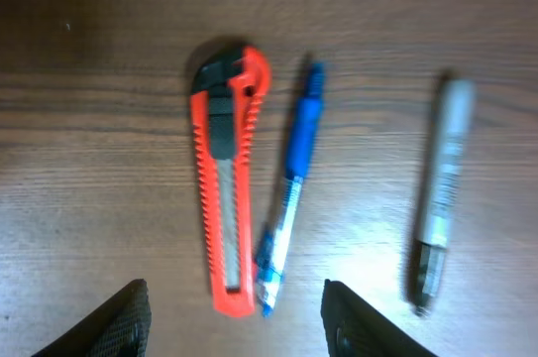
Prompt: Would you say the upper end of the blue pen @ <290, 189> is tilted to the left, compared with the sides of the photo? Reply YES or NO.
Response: NO

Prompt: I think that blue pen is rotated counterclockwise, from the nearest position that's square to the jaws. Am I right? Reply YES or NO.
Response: NO

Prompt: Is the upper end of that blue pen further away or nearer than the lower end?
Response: nearer

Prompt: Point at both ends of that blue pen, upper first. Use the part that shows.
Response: <321, 63> and <259, 314>

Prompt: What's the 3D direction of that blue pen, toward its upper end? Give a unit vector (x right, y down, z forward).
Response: x=0.20, y=-0.92, z=-0.34

